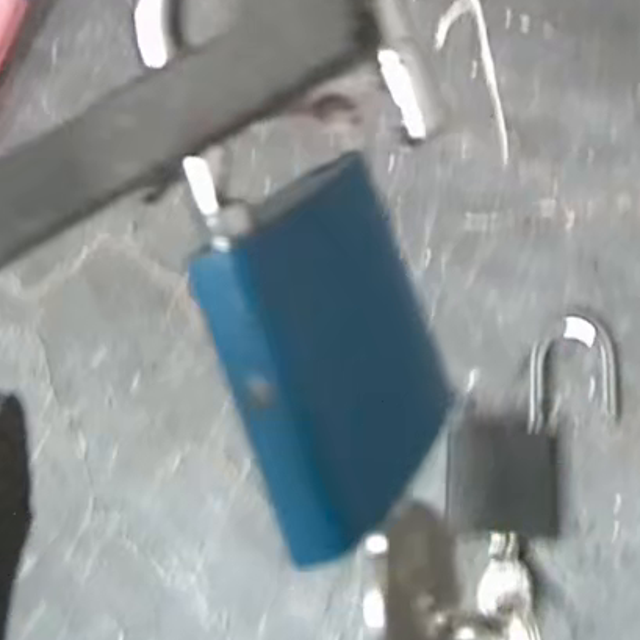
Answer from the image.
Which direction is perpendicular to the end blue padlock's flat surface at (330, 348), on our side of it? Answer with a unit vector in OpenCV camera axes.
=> x=0.67, y=-0.08, z=-0.74
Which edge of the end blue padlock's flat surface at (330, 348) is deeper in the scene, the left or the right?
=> Right.
